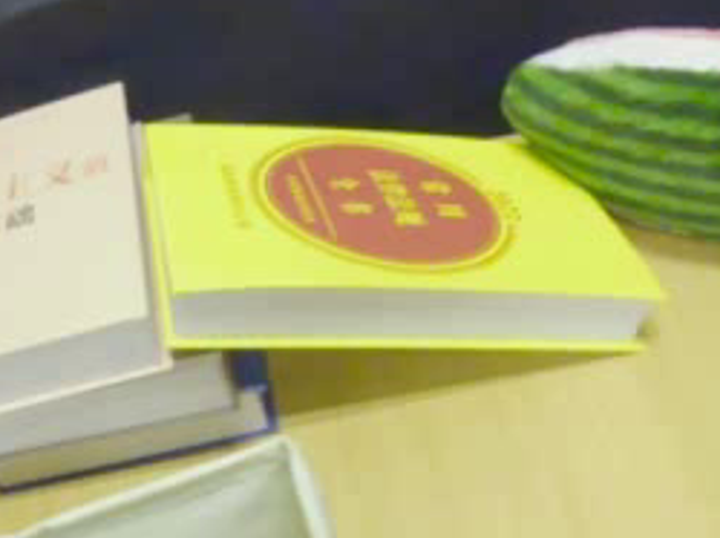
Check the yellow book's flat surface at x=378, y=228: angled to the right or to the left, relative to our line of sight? Right.
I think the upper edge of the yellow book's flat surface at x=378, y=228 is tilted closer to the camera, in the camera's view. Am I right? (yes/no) No.
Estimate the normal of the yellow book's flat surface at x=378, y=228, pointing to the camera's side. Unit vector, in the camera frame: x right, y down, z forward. [0.19, -0.80, -0.56]
